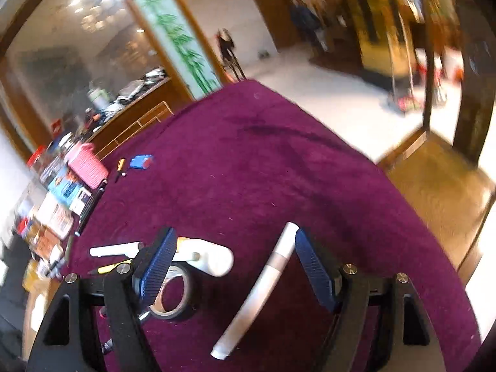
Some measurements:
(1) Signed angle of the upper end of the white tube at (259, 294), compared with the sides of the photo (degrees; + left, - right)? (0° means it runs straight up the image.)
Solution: -31
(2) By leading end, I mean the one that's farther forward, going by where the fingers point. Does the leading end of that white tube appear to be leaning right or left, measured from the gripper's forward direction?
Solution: right
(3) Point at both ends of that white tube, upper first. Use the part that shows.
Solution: (295, 224) and (215, 358)
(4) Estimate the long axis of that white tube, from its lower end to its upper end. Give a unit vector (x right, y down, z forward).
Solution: x=0.48, y=-0.74, z=0.47
